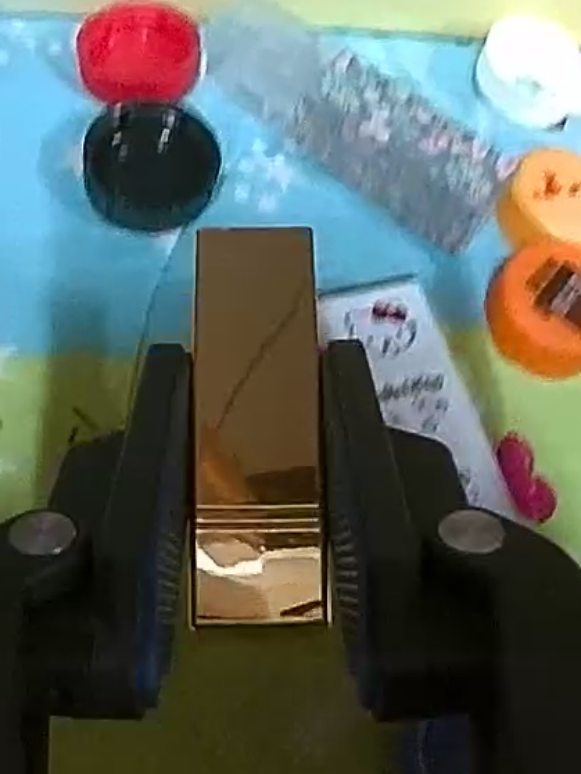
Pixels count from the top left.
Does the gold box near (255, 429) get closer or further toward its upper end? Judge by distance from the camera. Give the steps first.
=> Ends: upper (261, 227); lower (249, 630)
Axis, lower to upper (right, down, forward): x=0.01, y=-0.95, z=0.32
Result: further
